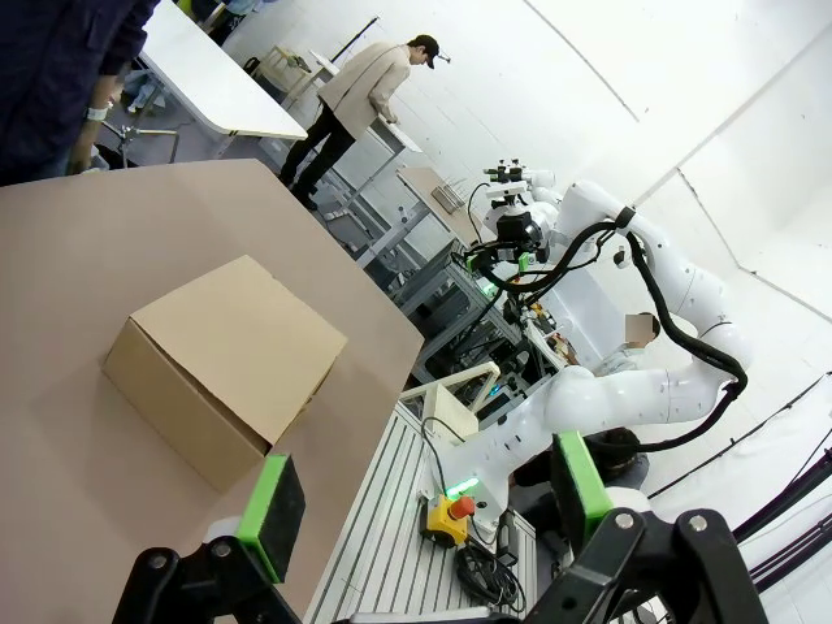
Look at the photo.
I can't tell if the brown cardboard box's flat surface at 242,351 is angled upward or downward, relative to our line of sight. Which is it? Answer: Up.
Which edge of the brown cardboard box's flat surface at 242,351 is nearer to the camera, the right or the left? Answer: Left.
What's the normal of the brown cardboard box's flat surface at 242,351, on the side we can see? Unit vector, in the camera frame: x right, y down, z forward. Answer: x=0.67, y=-0.65, z=-0.36
